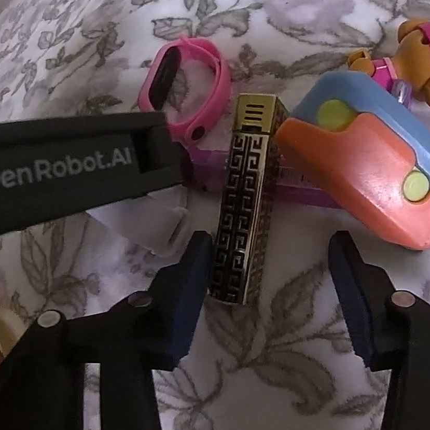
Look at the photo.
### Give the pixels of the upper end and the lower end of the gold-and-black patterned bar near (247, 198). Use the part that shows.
(262, 93) and (233, 304)

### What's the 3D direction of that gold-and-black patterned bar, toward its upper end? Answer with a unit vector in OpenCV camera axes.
x=0.14, y=-0.99, z=-0.09

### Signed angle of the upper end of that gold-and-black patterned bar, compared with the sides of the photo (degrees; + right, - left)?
8

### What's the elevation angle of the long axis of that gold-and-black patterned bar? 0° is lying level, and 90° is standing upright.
16°.

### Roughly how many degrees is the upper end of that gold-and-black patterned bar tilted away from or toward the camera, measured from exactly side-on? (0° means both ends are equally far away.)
Toward by 2°.

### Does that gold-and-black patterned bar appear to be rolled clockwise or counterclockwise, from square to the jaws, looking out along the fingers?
Clockwise.

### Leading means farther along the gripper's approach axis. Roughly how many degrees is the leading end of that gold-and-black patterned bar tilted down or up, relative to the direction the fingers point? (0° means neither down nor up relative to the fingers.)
Up by 68°.

